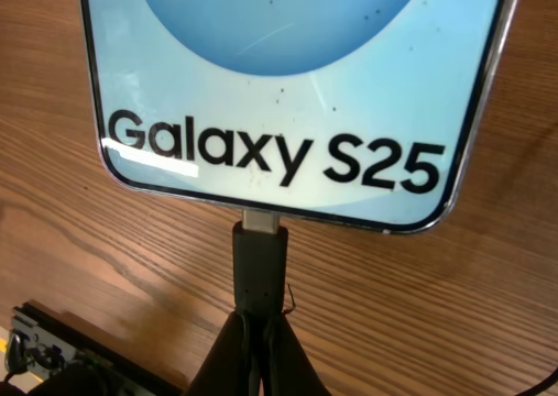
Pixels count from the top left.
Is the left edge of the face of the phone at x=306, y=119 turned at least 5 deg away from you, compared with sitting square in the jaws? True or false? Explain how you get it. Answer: Normal (right, down, forward): (-0.19, 0.33, -0.93)
Line between the fingertips: (1.00, 0.01, 0.05)
Result: true
